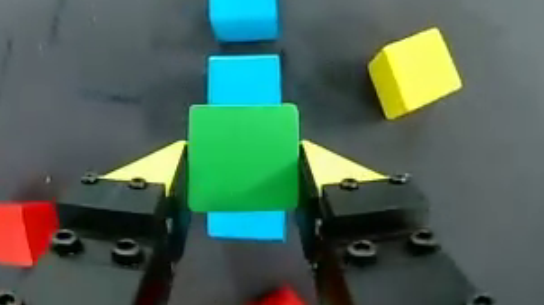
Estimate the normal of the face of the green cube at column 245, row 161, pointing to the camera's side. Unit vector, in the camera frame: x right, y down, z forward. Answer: (-0.02, -0.07, -1.00)
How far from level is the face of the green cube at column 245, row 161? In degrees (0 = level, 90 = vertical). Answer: 3°
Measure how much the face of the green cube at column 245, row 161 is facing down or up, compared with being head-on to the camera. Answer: 3° up
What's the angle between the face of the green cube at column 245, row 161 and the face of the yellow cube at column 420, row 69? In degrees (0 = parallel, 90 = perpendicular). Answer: 2°
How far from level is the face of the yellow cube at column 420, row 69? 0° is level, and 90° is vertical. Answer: 0°
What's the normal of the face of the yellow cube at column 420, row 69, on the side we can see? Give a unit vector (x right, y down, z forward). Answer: (0.00, -0.04, -1.00)
